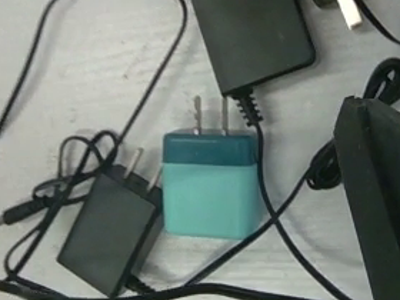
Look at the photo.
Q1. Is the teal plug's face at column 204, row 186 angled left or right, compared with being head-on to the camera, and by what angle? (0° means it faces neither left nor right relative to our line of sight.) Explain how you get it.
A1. Normal (right, down, forward): x=-0.25, y=0.11, z=-0.96
Result: left by 14 degrees

